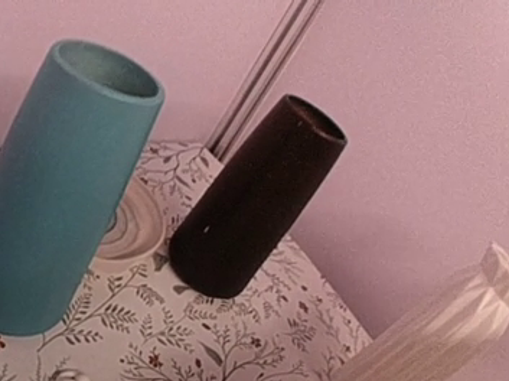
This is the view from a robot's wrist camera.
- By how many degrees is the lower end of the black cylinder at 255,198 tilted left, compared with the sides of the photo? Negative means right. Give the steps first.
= Ends: lower 188,284; upper 320,111
Result: 37
